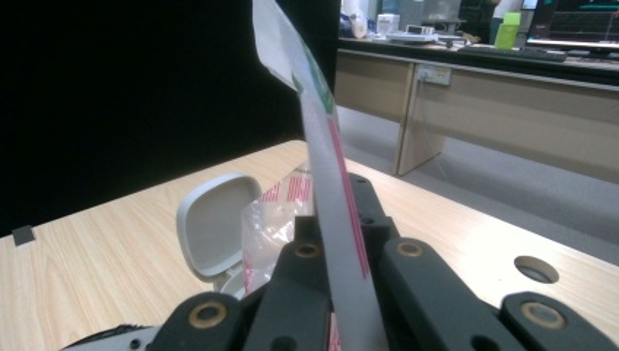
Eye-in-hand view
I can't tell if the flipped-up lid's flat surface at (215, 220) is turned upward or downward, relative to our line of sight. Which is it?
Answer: downward
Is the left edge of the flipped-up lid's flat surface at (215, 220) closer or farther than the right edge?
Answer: closer
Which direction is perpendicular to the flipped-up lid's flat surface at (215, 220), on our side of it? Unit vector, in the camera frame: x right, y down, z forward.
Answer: [0.79, 0.34, -0.50]
